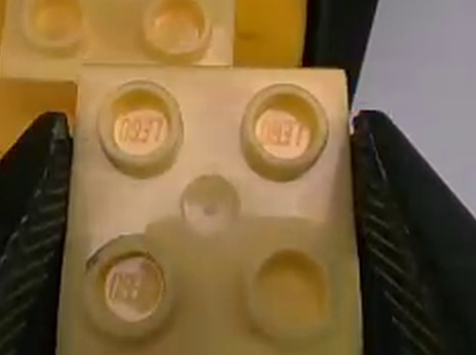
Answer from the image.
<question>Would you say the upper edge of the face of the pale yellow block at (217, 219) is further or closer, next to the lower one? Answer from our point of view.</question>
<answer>further</answer>
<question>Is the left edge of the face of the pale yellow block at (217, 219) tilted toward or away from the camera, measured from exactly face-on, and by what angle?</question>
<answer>1° toward</answer>
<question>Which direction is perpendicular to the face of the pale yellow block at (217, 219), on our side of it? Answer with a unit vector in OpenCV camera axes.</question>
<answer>[0.05, -0.20, -0.98]</answer>
